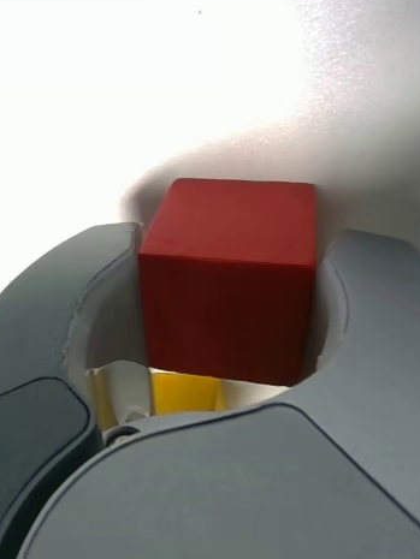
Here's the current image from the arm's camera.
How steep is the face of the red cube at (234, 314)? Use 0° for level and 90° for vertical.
4°
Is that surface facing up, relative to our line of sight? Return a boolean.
False
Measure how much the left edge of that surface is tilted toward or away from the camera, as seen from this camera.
7° away from the camera
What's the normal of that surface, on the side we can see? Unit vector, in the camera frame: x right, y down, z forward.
[-0.14, 0.55, -0.82]
